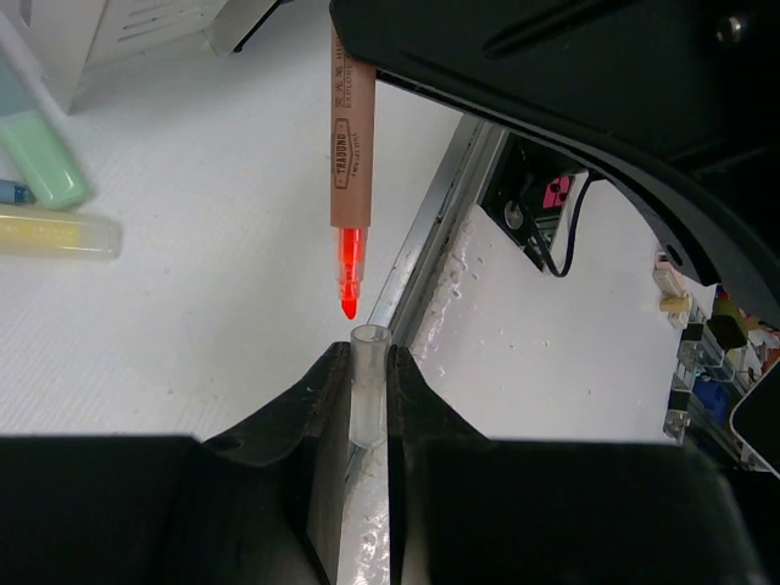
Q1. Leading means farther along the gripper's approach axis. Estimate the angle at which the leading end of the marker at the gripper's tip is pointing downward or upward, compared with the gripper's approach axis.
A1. 59° up.

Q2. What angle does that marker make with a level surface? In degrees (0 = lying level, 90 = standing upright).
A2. 17°.

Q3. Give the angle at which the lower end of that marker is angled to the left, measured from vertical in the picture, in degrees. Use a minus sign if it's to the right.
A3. 0

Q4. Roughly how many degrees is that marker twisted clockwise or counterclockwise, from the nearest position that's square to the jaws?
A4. 1° CW.

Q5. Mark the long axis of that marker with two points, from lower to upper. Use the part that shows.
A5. [352, 318] and [351, 30]

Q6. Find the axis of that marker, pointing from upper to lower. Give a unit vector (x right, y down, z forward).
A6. x=-0.02, y=0.94, z=0.33

